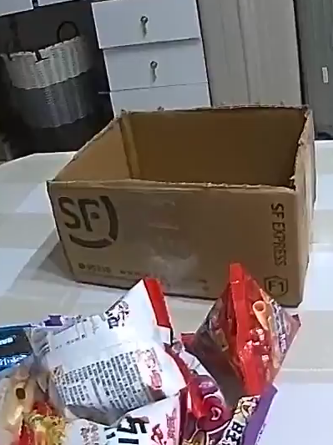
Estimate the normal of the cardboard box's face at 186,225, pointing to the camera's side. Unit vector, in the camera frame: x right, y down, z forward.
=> x=-0.35, y=0.53, z=-0.77
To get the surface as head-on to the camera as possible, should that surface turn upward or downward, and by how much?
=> Turn it up by 35 deg
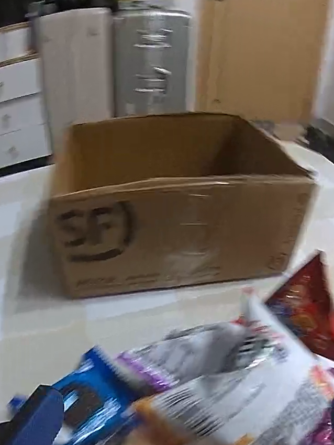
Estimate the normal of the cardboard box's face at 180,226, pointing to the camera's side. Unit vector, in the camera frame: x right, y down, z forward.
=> x=0.14, y=0.58, z=-0.80
